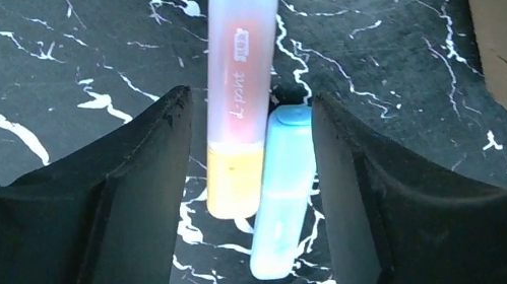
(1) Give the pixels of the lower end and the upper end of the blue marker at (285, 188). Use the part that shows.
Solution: (272, 281) and (296, 104)
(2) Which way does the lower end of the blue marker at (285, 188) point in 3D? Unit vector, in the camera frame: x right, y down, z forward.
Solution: (-0.05, 0.70, 0.71)
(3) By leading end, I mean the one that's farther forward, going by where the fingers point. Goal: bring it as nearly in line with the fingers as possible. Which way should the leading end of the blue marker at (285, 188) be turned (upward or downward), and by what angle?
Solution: Turn it 73 degrees downward
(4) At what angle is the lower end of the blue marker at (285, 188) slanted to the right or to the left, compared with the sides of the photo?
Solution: 8 degrees to the left
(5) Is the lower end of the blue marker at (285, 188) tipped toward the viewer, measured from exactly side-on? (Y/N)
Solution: N
